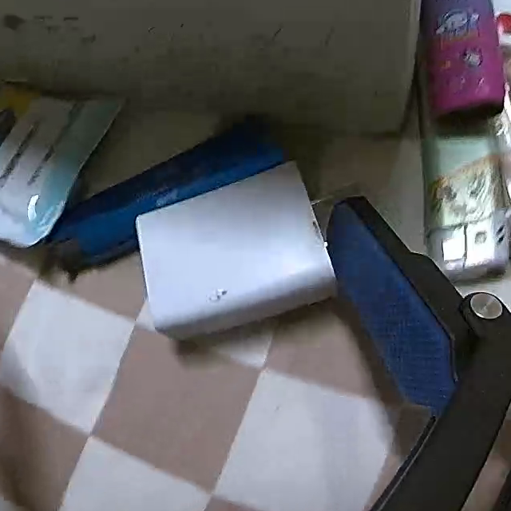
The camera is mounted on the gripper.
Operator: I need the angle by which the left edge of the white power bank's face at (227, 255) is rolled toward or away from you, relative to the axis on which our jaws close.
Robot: away by 25 deg
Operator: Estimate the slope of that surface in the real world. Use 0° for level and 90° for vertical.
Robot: 5 deg
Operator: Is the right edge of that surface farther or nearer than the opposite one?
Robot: nearer
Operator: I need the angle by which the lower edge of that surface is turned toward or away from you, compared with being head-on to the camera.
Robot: toward by 19 deg
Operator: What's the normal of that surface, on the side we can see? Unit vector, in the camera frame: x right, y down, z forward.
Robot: (-0.21, -0.31, -0.93)
